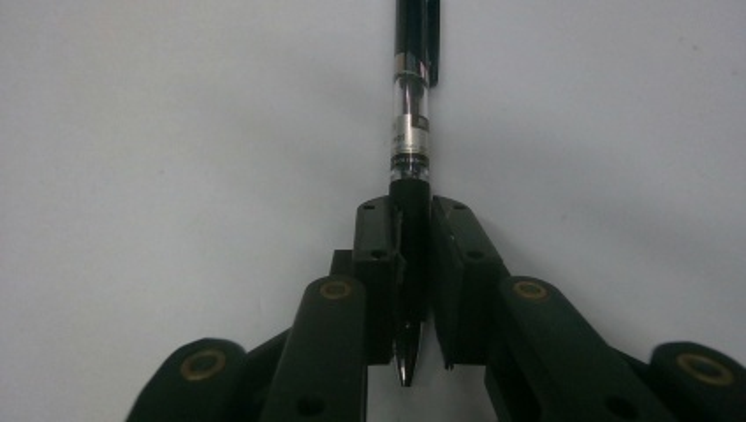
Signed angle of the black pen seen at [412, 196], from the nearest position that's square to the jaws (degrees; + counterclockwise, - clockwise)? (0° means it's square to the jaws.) -2
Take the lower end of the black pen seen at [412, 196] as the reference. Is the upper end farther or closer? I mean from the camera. Farther.
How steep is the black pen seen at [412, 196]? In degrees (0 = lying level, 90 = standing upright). 7 degrees.
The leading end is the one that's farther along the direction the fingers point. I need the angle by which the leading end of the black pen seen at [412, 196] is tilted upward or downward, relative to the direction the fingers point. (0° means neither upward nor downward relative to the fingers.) Up by 63 degrees.
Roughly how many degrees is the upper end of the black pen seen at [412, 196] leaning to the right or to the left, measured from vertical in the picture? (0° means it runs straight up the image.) Right by 1 degree.
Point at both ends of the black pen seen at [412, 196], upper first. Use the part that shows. [415, 0] and [408, 386]
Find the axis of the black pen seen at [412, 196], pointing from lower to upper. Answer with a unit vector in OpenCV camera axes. (0.03, -0.99, 0.16)
